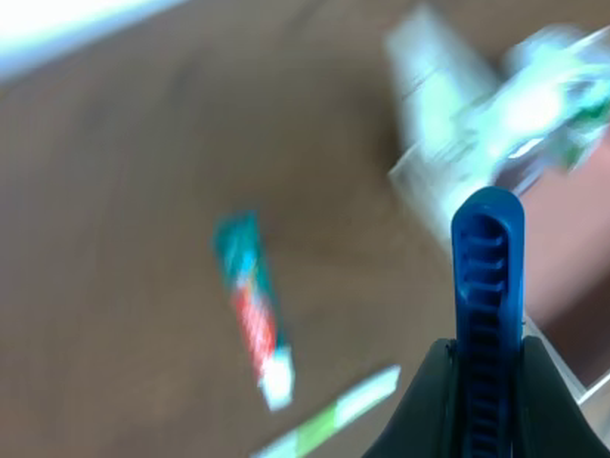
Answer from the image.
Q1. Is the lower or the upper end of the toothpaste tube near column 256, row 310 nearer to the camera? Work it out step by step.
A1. Ends: lower column 284, row 406; upper column 229, row 217
Axis, upper to lower (right, down, forward): (0.30, 0.85, -0.43)
Result: the lower end

